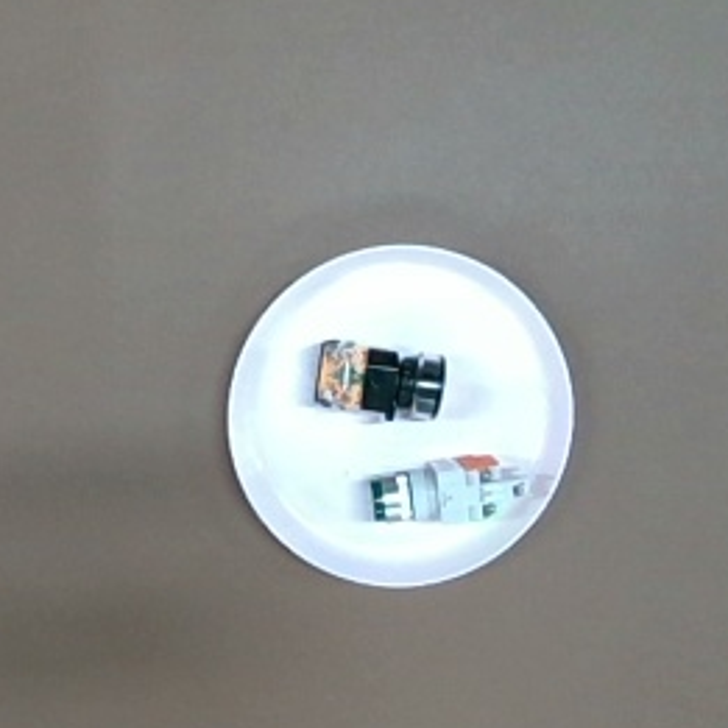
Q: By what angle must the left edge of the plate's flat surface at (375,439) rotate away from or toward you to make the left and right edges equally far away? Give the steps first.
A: Normal (right, down, forward): (0.08, 0.06, -0.99)
Result: Turn it away from me by 5°
